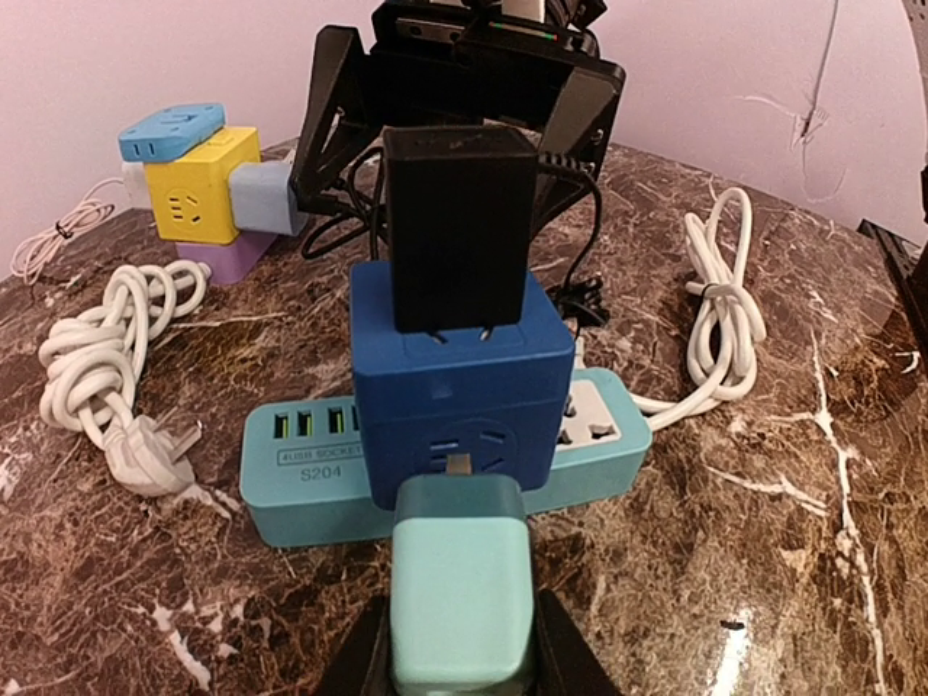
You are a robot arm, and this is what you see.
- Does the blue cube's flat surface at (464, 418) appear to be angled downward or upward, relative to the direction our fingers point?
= Down.
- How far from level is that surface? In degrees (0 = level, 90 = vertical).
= 86 degrees.
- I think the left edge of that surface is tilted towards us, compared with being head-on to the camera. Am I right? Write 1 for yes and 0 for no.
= 1
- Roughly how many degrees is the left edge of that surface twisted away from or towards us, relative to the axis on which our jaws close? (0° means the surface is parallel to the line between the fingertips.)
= Towards by 10 degrees.
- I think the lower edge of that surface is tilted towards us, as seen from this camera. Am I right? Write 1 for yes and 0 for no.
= 0
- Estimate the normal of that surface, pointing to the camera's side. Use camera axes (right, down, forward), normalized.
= [0.20, 0.59, -0.78]
